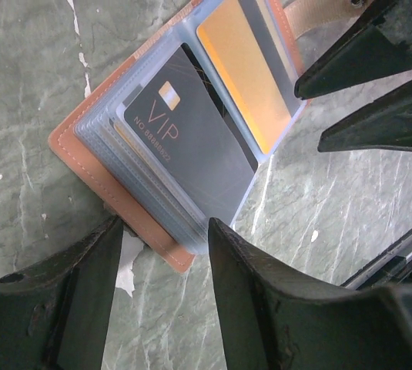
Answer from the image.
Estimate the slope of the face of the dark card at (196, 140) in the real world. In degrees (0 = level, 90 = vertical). 9 degrees
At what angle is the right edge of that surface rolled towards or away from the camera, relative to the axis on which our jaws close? Away from the camera by 40 degrees
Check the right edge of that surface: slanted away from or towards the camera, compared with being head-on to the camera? Away from the camera
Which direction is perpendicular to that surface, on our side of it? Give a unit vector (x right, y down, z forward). (0.72, 0.04, -0.69)
